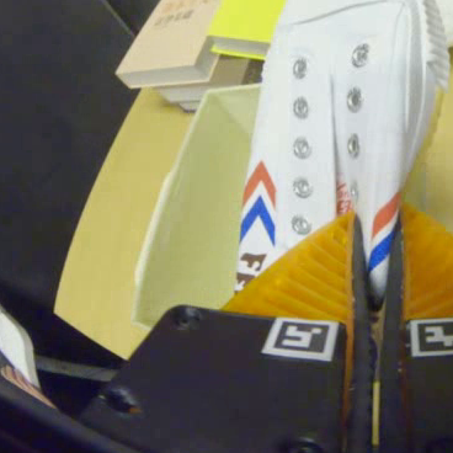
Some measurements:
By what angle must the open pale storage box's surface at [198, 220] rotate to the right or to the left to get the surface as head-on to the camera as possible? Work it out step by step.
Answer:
Normal (right, down, forward): x=0.78, y=0.09, z=-0.62
Result: Turn it to the left by 47°.
